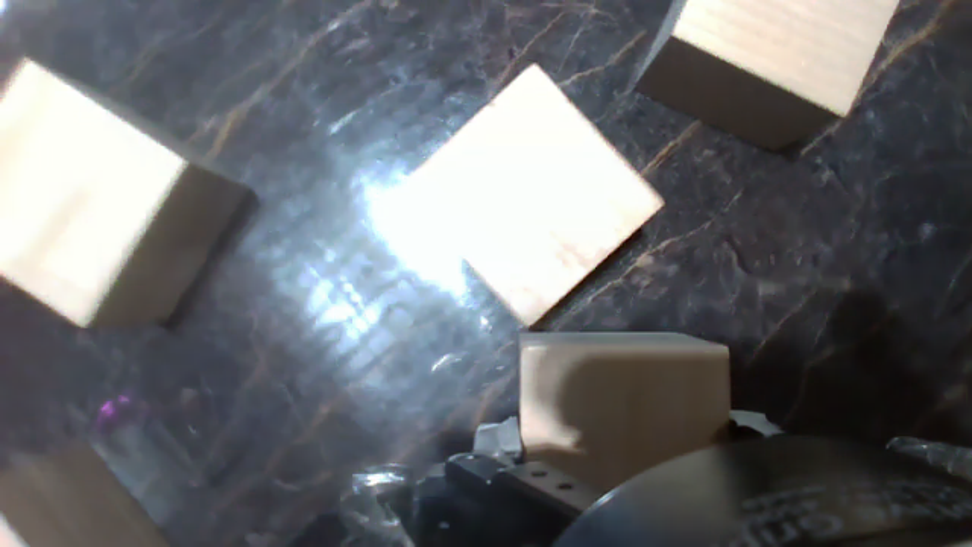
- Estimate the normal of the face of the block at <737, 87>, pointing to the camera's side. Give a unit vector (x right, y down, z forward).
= x=-0.42, y=0.91, z=-0.03
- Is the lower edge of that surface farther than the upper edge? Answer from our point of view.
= yes
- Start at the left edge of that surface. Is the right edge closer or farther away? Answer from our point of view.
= closer
